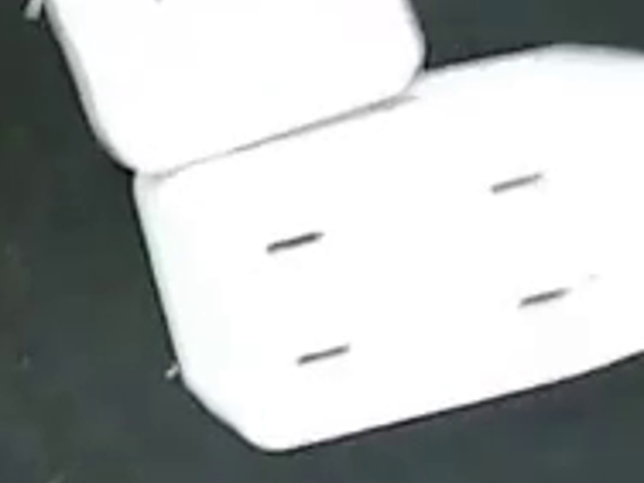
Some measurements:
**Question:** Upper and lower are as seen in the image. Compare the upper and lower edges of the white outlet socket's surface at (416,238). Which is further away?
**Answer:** lower

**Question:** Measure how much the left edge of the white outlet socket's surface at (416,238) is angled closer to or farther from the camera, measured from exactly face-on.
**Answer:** closer by 19°

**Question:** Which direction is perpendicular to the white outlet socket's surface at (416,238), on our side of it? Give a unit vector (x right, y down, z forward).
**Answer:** x=0.27, y=0.16, z=-0.95

